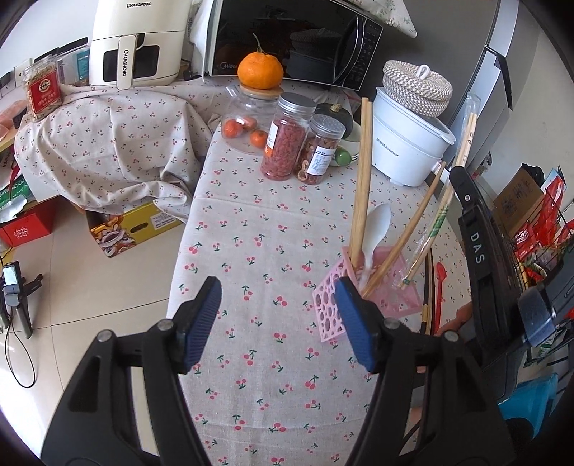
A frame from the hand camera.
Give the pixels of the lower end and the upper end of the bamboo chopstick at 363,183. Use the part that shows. 351,269 and 366,97
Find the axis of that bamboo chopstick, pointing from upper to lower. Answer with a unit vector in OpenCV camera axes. (0.06, 0.80, 0.59)
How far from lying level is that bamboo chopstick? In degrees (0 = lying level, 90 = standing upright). 65°.
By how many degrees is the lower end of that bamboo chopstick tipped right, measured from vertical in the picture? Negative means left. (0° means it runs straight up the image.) -5
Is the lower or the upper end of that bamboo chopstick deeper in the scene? The lower end.
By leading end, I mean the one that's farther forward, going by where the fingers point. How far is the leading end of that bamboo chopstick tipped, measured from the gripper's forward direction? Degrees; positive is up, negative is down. -71
